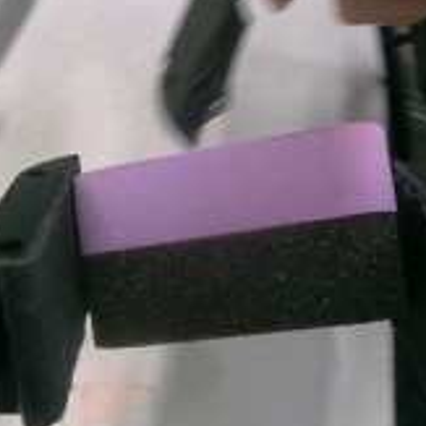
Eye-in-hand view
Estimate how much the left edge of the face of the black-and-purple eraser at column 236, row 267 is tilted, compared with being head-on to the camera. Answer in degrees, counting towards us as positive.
-2
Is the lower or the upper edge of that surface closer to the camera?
The upper edge
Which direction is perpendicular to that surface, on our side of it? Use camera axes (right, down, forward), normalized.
[-0.08, 0.20, -0.98]
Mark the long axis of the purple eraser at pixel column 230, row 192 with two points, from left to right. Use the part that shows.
column 76, row 216 and column 390, row 168
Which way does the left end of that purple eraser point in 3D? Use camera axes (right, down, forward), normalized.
[-0.98, 0.15, 0.11]
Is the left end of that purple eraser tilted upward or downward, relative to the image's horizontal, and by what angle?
9° downward
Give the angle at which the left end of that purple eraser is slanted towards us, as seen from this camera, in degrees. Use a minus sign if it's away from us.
-4
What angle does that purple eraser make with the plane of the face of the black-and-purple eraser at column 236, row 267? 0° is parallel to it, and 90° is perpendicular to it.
0°
